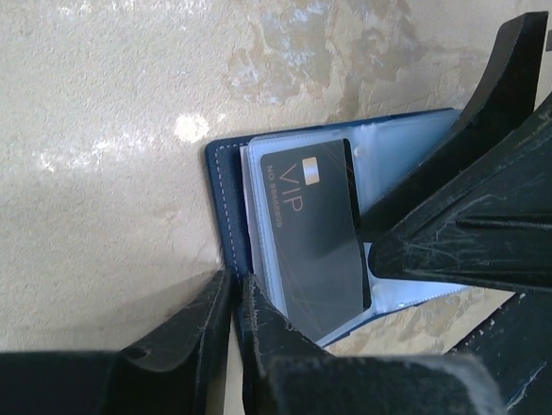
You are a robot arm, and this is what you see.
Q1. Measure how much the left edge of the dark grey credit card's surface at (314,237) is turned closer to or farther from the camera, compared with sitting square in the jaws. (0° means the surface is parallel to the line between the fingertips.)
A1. closer to the camera by 29 degrees

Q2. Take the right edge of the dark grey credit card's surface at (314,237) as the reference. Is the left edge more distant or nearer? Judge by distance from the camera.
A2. nearer

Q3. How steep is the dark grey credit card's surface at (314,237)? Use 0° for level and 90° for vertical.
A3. 1 degree

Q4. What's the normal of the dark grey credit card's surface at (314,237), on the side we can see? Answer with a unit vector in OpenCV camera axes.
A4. (0.55, 0.01, -0.84)

